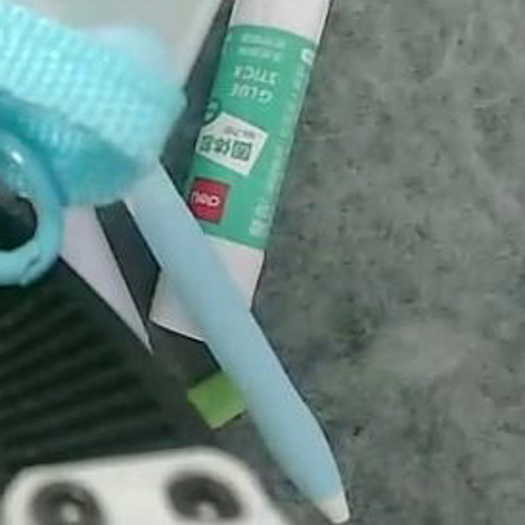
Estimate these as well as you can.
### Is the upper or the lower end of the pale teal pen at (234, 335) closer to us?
upper

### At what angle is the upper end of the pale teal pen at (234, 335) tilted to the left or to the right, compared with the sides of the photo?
31 degrees left

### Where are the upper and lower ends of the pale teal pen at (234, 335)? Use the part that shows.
(137, 177) and (347, 520)

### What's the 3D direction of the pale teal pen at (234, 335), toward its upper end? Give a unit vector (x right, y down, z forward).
(-0.47, -0.83, -0.31)

